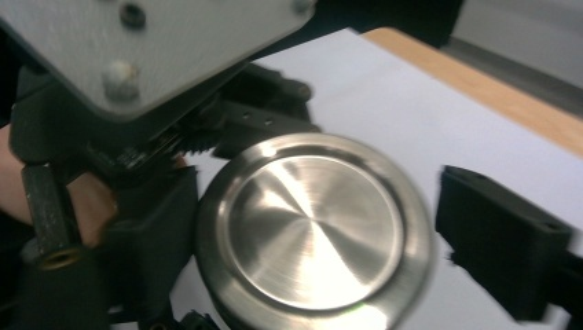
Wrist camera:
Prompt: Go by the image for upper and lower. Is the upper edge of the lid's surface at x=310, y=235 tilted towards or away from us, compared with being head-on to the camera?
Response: Away

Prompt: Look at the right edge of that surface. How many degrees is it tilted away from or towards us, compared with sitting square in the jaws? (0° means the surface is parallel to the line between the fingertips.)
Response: 2 degrees away

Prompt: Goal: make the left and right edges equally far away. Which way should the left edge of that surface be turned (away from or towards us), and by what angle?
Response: Turn it 6 degrees away from us

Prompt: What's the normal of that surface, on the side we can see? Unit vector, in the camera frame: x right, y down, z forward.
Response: x=0.05, y=-0.53, z=-0.85

